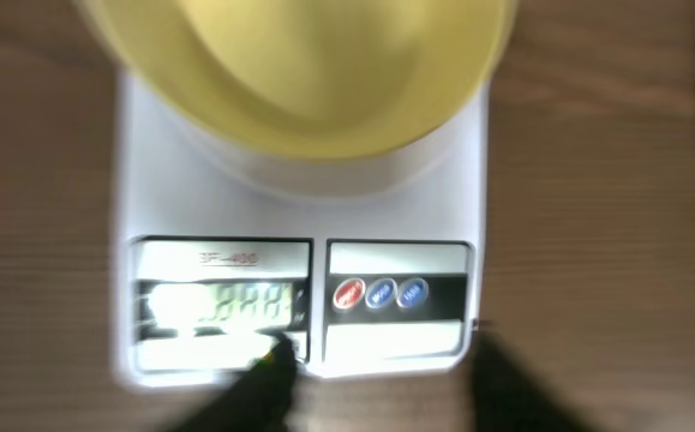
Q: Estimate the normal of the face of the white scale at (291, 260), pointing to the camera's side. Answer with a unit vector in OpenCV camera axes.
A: (0.15, 0.07, -0.99)
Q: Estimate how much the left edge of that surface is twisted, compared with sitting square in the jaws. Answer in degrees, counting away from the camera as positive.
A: -15
